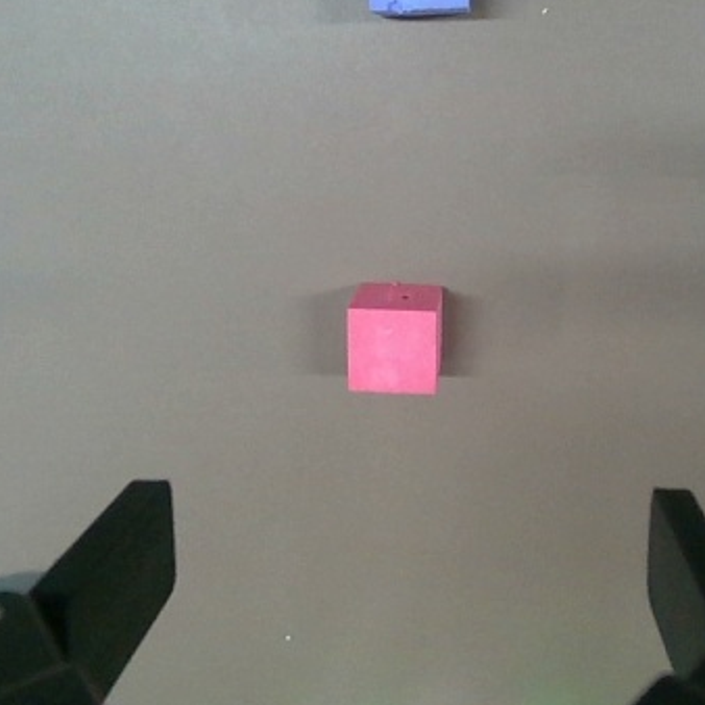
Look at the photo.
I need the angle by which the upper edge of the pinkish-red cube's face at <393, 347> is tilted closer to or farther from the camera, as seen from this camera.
21° closer
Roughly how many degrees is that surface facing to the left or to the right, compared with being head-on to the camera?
7° left
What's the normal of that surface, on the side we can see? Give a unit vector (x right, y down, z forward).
x=-0.16, y=0.36, z=-0.92
